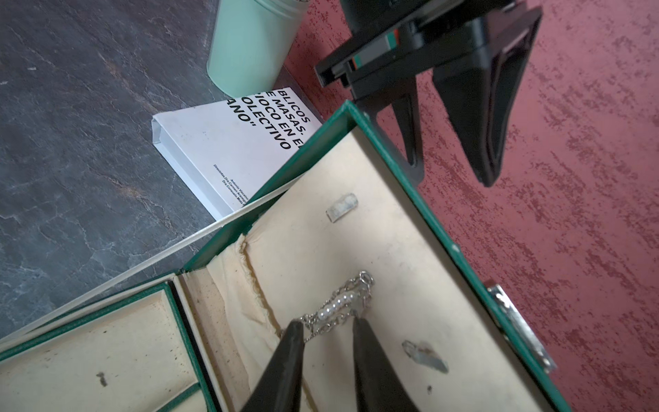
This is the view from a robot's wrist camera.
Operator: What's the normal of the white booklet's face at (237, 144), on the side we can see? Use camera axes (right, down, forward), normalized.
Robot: (0.53, -0.49, -0.69)
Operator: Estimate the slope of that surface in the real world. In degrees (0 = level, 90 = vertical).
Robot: 1°.
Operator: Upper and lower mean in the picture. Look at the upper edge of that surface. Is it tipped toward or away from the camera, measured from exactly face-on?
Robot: Away.
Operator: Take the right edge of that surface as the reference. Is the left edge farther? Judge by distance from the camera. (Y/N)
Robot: N
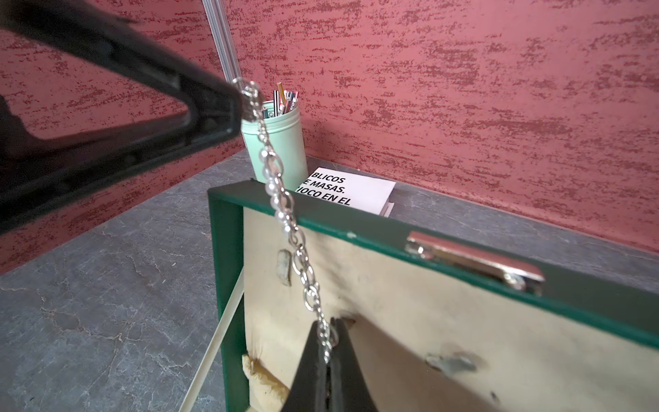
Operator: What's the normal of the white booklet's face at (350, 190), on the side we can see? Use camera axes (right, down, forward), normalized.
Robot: (-0.11, -0.78, -0.61)
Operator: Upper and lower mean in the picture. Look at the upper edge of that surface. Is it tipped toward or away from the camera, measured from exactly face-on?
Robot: Away.
